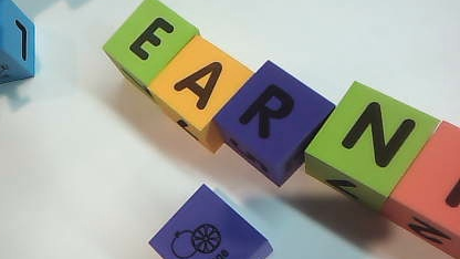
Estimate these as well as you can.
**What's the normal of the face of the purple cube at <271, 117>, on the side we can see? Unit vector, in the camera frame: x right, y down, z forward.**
x=-0.14, y=-0.29, z=-0.95

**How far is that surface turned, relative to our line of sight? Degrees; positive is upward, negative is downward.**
18

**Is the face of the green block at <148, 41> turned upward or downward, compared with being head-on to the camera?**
up

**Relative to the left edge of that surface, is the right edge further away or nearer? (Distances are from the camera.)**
nearer

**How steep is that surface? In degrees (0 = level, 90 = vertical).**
1°

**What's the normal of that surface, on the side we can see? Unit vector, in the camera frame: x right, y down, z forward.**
x=-0.15, y=-0.31, z=-0.94

